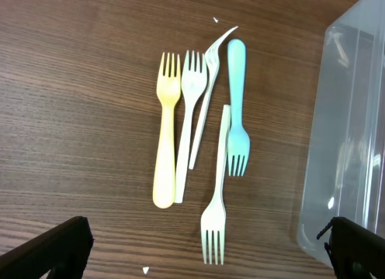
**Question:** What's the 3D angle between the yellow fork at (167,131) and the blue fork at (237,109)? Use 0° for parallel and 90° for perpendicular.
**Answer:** 3 deg

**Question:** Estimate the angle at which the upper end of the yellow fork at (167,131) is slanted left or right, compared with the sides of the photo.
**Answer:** right by 3 deg

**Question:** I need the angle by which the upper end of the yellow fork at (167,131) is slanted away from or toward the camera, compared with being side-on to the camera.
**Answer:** away from the camera by 11 deg

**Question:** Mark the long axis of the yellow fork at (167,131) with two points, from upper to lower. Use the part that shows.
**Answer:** (171,53) and (163,208)

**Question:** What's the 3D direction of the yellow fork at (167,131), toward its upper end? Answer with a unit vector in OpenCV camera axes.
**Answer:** (0.03, -0.99, 0.14)

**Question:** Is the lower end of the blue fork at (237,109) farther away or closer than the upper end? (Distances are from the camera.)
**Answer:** closer

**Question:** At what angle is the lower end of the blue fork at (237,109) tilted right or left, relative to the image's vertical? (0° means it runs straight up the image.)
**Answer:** right by 2 deg

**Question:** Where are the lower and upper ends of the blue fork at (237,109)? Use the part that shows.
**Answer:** (239,175) and (234,39)

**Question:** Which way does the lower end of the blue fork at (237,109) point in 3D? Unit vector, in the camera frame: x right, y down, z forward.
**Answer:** (0.00, 0.99, -0.17)

